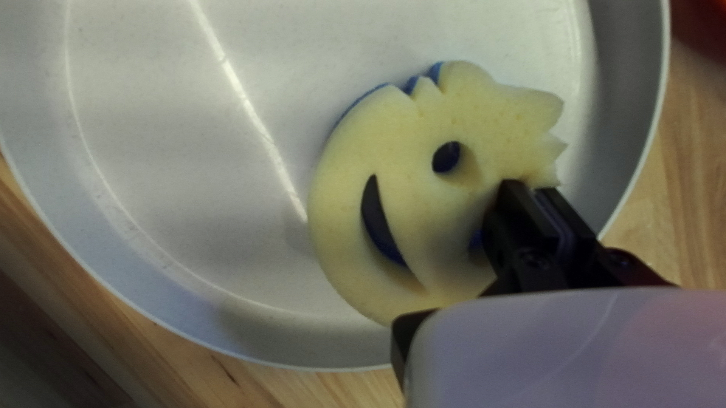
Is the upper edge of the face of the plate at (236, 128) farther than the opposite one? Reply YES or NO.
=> NO
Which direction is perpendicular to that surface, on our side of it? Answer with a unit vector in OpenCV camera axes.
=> [0.05, 0.39, -0.92]
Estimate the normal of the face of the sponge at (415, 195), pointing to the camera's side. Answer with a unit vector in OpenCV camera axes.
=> [-0.05, 0.22, -0.97]
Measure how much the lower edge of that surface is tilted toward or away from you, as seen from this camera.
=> away from me by 12 degrees
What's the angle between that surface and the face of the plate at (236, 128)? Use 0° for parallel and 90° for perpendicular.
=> 12 degrees
